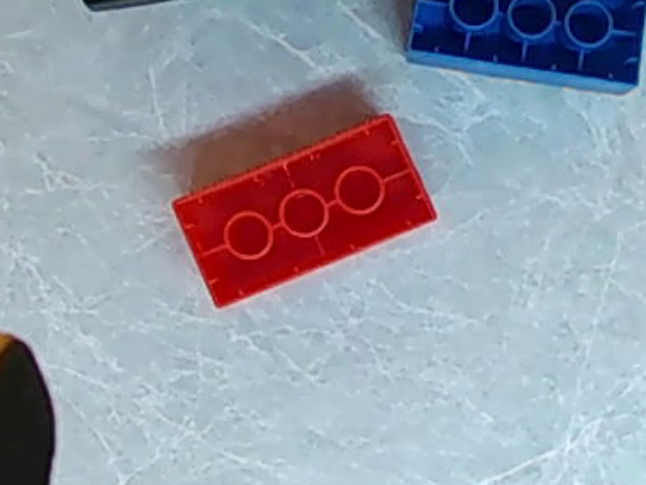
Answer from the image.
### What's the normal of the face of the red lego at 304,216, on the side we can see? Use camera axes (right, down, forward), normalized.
[-0.02, -0.01, -1.00]

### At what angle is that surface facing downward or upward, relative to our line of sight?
up by 2°

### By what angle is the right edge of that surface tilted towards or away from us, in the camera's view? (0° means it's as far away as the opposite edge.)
towards by 2°

